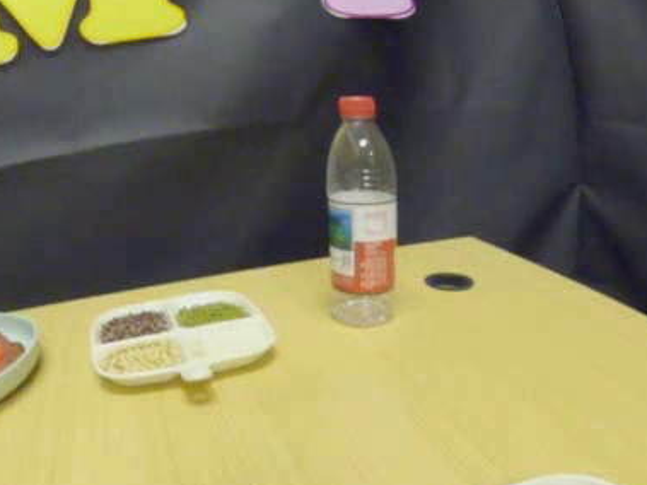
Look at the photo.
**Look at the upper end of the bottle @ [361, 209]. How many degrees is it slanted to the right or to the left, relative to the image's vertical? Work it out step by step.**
Ends: upper [356, 96]; lower [359, 324]
Result: 1 degree to the left

